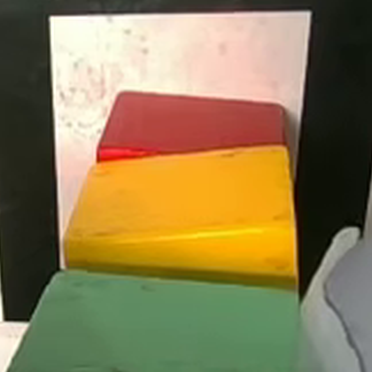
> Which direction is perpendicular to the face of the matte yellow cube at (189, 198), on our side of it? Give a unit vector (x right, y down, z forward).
[-0.06, -0.91, -0.41]
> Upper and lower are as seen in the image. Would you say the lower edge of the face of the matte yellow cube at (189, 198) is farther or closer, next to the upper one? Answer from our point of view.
closer
